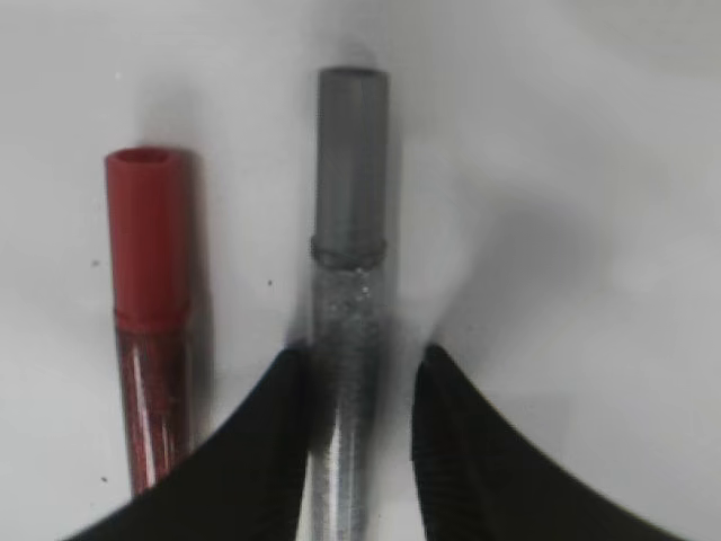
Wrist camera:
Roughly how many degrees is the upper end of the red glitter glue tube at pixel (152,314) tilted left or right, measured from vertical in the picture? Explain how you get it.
Ends: upper (147,147); lower (156,490)
Result: Left by 2 deg.
